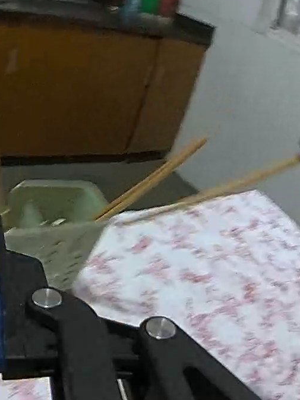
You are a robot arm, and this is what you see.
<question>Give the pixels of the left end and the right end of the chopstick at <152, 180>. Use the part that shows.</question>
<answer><95, 221> and <206, 137></answer>
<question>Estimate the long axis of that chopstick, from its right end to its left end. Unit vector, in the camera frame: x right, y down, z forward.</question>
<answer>x=-0.75, y=0.51, z=0.41</answer>
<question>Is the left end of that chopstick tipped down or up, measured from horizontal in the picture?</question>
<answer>Down.</answer>
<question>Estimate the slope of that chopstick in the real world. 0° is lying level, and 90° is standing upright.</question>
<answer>63 deg.</answer>
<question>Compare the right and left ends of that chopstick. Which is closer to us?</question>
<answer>Right.</answer>
